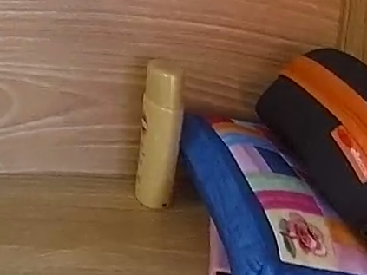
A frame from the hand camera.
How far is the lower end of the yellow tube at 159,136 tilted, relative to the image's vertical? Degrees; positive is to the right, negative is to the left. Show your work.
Ends: lower 151,209; upper 164,62
Result: -5
